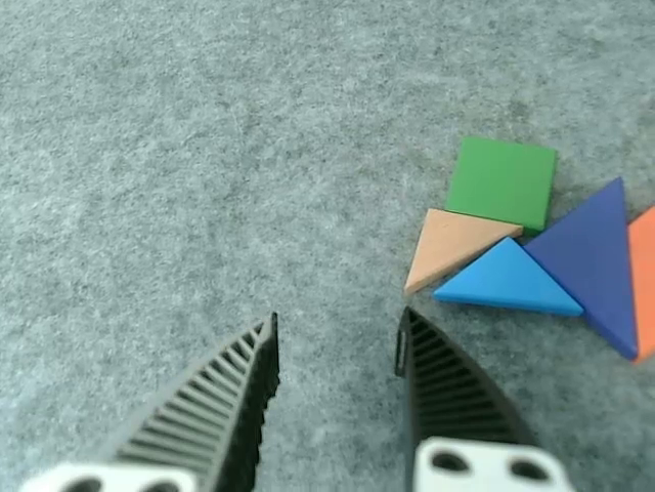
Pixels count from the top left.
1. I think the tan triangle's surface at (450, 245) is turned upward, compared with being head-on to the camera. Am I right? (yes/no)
yes
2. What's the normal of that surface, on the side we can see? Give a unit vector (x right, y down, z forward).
[-0.27, -0.32, -0.91]
